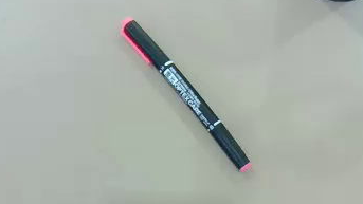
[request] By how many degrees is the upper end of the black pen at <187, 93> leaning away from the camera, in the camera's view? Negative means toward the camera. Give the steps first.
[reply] Ends: upper <122, 21>; lower <248, 169>
Axis, lower to upper (right, down, forward): (-0.62, -0.74, 0.25)
Result: 16
